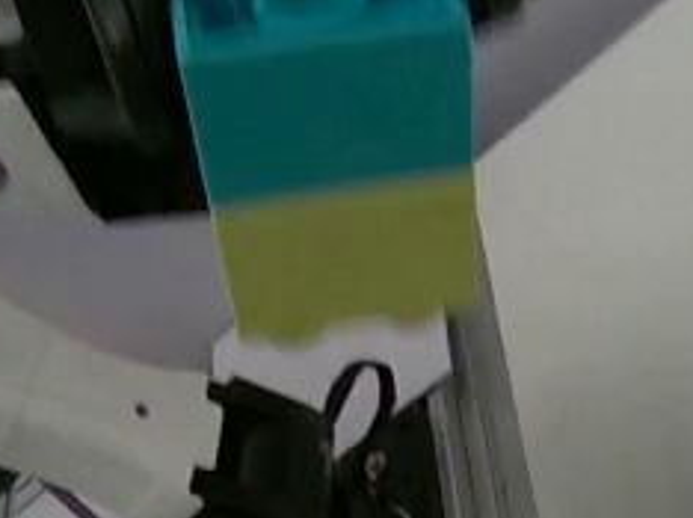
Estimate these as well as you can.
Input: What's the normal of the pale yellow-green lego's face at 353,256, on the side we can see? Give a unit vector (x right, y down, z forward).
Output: (0.13, 0.51, -0.85)
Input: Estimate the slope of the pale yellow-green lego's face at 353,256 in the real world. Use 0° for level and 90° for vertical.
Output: 87°
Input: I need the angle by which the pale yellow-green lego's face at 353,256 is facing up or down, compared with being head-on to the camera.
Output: Down by 31°
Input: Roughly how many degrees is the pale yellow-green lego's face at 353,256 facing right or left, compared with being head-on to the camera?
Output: Right by 9°
